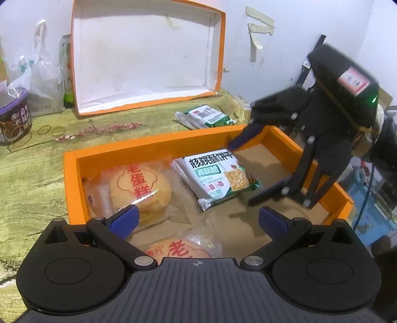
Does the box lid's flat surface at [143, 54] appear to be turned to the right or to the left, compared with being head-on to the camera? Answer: To the right.
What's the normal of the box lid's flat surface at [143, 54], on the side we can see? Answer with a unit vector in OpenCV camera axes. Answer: [0.65, 0.46, -0.61]
